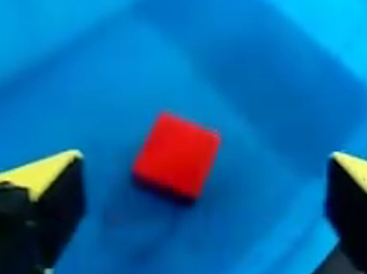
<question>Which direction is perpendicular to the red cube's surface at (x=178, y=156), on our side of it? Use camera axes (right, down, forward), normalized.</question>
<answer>(0.11, -0.32, -0.94)</answer>
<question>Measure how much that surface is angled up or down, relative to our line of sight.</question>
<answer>16 degrees up</answer>
